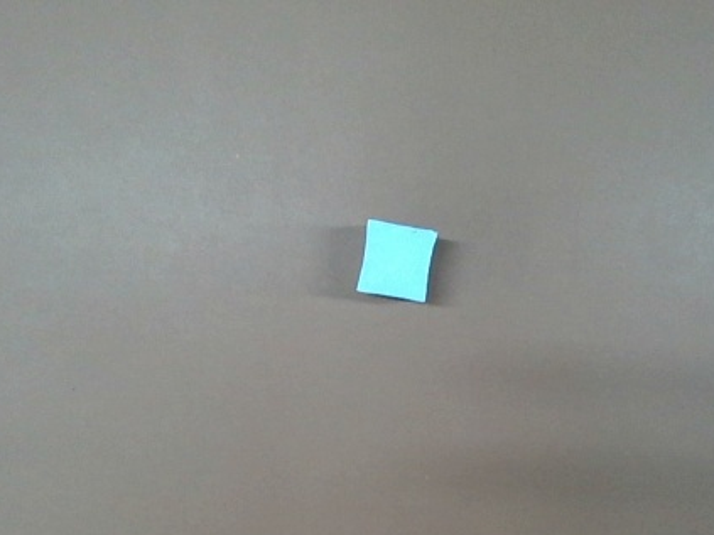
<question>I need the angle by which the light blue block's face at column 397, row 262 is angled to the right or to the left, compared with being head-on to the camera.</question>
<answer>1° to the left</answer>
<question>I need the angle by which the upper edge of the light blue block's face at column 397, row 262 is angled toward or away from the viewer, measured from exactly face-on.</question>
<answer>2° away from the viewer</answer>
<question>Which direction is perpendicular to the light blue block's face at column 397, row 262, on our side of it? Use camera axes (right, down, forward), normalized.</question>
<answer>(-0.07, -0.03, -1.00)</answer>
